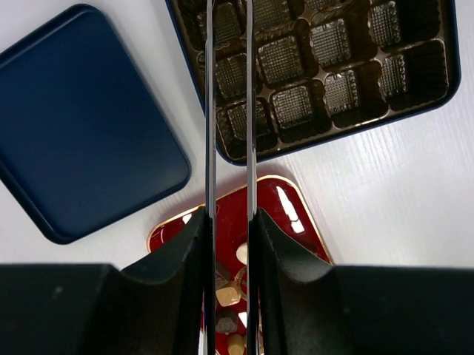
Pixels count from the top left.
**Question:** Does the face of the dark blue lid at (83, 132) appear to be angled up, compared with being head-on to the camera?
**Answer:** No.

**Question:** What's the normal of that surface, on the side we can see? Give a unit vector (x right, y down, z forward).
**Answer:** [-0.07, 0.30, -0.95]

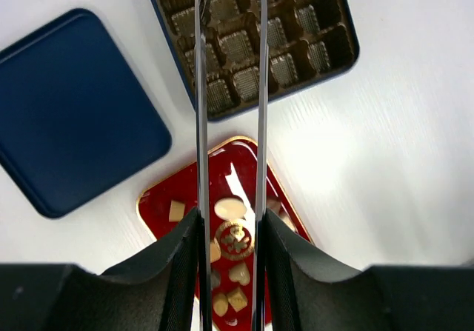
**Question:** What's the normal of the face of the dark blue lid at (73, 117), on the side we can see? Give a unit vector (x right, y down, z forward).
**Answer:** [0.08, 0.13, -0.99]

